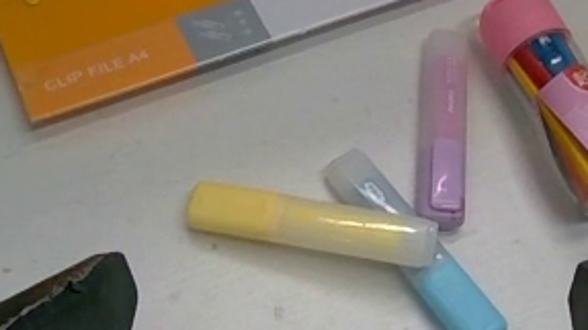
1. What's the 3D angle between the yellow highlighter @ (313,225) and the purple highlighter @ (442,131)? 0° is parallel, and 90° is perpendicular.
83 degrees
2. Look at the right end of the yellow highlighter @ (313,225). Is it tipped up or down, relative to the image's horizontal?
down
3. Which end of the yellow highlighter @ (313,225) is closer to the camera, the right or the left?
right
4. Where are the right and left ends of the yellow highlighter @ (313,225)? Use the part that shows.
(437,248) and (188,202)
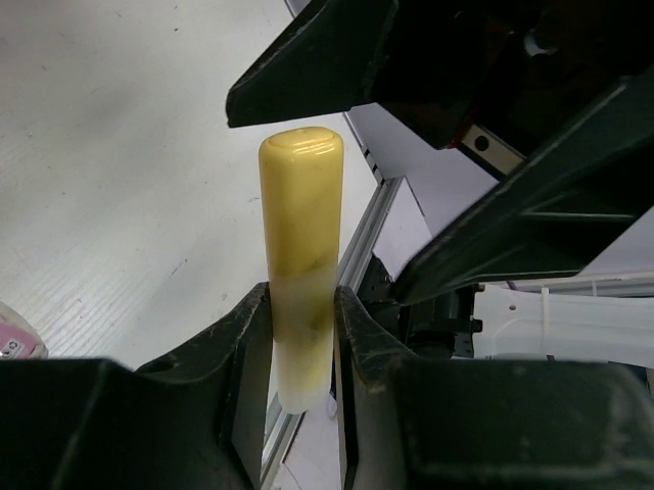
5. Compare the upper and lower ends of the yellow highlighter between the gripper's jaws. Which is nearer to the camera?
upper
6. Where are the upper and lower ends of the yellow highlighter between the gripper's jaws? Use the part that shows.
(299,127) and (304,412)
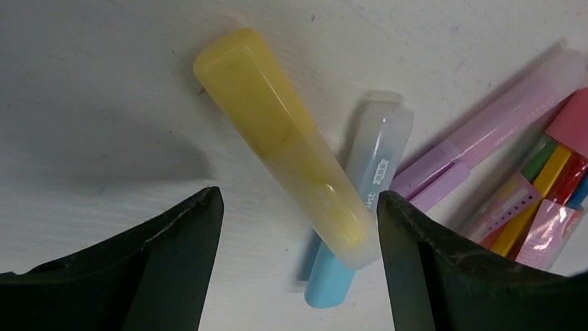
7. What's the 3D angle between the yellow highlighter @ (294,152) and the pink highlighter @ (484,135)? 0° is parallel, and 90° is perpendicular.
83 degrees
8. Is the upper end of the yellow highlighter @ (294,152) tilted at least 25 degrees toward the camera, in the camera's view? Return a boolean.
true
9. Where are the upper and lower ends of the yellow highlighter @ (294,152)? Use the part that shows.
(214,41) and (372,261)
